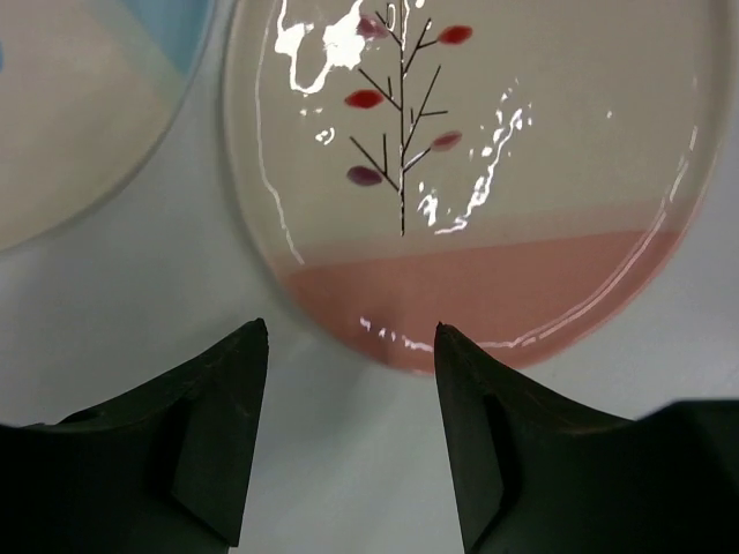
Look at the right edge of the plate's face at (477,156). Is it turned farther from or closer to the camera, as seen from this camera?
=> Farther from the camera
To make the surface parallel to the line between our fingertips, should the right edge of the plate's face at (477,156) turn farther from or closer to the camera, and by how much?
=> Turn it closer to the camera by 17°
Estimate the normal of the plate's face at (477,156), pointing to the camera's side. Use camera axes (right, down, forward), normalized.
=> (0.29, 0.31, -0.91)
